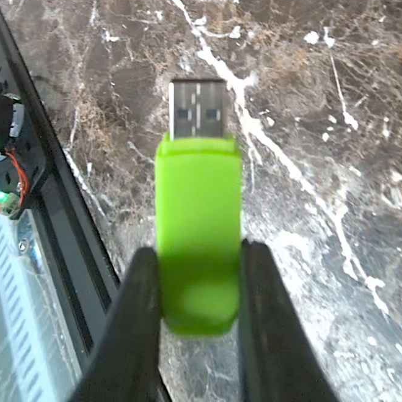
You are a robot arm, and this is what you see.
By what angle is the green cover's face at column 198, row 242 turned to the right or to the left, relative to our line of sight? 1 degree to the right
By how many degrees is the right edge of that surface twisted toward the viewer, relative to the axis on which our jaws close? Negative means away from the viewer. -2
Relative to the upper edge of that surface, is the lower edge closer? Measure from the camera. no
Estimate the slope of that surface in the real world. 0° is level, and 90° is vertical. 49 degrees
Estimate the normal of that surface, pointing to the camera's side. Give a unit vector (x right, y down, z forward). (0.02, 0.43, -0.90)
